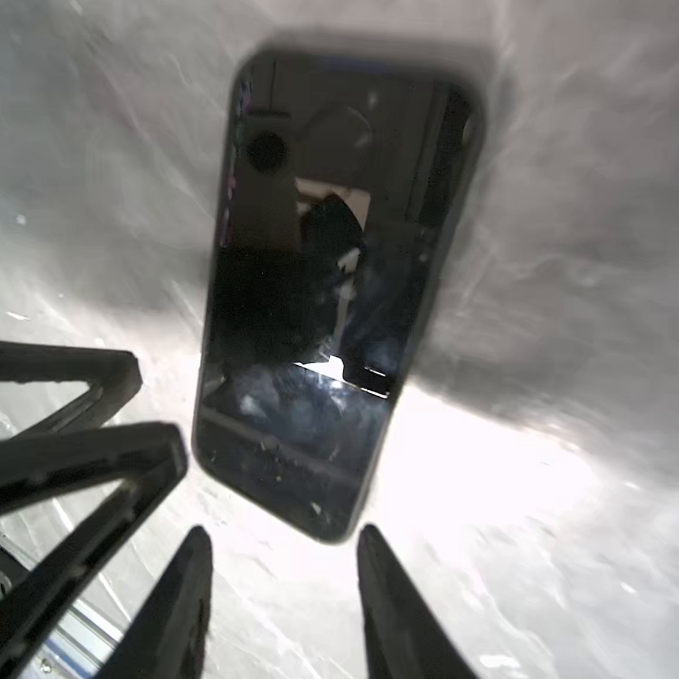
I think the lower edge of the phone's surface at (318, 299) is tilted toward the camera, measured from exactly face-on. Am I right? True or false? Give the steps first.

Normal (right, down, forward): (-0.28, 0.30, -0.91)
Result: false

